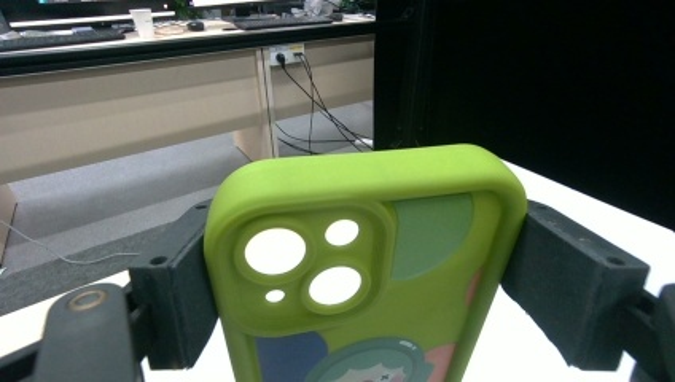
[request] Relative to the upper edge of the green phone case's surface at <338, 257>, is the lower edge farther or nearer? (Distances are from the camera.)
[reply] farther
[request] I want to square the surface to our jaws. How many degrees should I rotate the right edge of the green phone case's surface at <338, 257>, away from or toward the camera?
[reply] turn it toward the camera by 11 degrees
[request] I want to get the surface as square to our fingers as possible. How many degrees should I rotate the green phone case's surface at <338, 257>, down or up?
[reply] turn it up by 10 degrees
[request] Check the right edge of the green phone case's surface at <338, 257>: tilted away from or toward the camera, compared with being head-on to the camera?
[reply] away from the camera
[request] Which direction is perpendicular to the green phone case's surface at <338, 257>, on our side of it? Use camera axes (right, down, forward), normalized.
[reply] x=0.19, y=0.45, z=-0.87
